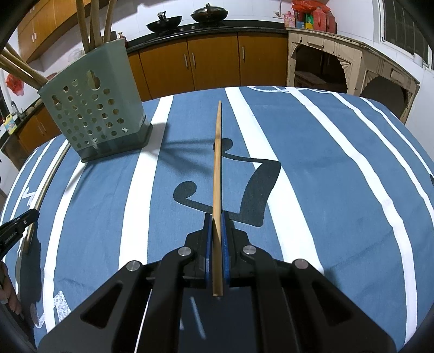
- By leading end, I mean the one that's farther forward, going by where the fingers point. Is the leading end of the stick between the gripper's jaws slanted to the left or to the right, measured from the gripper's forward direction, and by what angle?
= to the right by 1°
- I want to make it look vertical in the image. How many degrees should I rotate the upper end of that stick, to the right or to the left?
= turn it to the left by 1°
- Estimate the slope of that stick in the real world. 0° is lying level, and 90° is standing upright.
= 2°
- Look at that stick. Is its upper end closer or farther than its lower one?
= farther
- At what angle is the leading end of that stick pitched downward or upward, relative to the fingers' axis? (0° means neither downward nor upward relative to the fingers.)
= upward by 33°
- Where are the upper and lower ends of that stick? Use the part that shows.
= (218, 100) and (216, 296)
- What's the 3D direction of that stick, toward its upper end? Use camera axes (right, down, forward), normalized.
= x=0.01, y=-0.74, z=0.67
